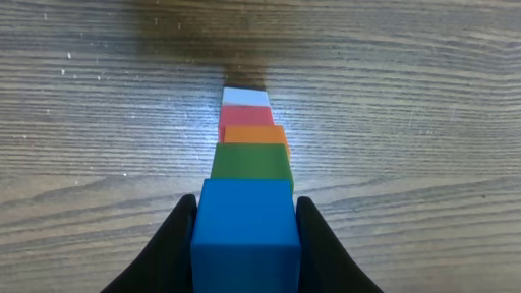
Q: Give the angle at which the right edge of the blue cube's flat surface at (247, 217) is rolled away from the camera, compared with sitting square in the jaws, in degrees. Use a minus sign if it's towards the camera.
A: 0
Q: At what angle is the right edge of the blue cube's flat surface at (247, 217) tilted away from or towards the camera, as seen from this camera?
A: Away from the camera by 2°.
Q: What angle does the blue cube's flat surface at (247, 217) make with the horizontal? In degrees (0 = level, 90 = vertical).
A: 80°.
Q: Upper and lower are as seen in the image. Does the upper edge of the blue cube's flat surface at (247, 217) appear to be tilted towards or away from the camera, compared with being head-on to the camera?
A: Away from the camera.
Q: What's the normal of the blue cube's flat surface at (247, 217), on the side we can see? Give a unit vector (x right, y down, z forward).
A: (0.04, -0.81, -0.58)
